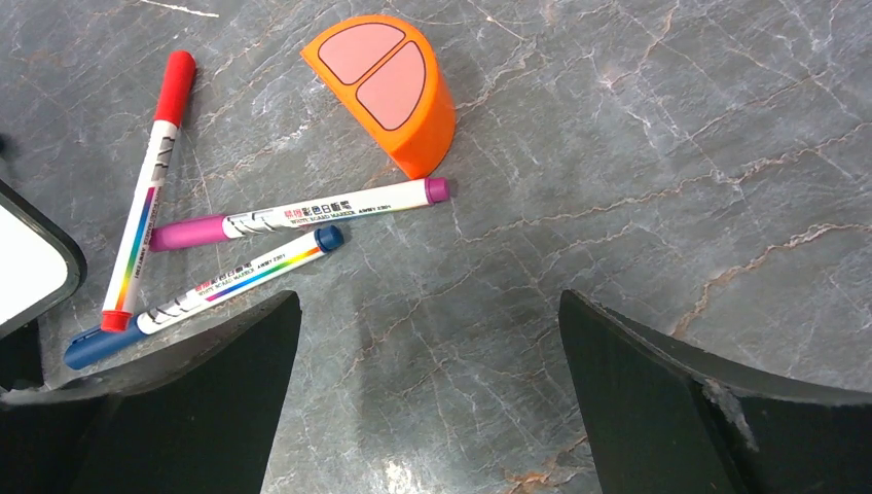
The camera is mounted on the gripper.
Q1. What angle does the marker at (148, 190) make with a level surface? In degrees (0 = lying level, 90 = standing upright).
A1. 8 degrees

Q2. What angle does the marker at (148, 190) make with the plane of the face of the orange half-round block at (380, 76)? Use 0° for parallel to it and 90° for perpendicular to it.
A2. 8 degrees

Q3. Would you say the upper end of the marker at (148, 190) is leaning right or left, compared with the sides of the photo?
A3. right

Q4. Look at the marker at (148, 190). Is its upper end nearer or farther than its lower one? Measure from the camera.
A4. farther

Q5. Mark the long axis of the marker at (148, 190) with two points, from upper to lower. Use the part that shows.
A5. (186, 52) and (109, 331)

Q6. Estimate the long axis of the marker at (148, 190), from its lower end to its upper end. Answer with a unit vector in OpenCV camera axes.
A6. [0.01, -0.93, 0.37]

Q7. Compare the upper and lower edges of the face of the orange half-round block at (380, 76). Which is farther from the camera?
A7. upper

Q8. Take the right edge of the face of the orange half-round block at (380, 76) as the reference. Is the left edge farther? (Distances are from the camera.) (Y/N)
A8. Y

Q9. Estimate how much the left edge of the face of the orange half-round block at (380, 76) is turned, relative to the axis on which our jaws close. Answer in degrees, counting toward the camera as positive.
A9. -14

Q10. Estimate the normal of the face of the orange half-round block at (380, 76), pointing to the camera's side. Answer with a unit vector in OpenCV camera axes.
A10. [-0.25, -0.23, -0.94]

